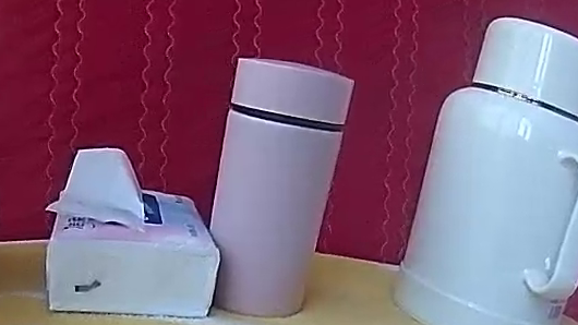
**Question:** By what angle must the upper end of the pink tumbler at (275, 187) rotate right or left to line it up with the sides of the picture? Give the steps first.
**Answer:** Ends: upper (288, 62); lower (259, 316)
Result: turn it 7 deg left

